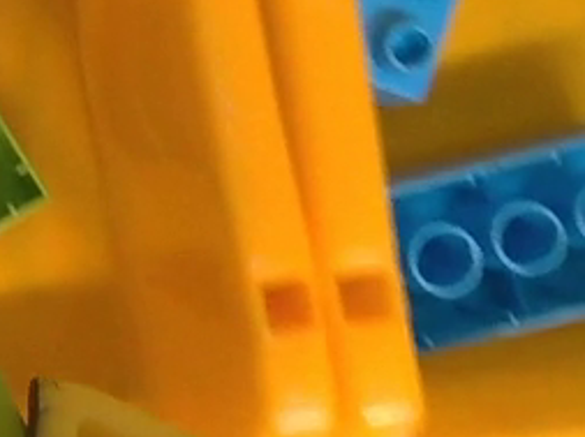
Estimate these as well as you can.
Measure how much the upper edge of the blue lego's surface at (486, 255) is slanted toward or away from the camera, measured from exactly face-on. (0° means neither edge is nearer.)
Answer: 0°
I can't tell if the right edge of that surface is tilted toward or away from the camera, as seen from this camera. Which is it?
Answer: away from the camera
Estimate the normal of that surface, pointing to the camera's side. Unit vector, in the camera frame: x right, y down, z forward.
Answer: x=0.39, y=-0.03, z=-0.92
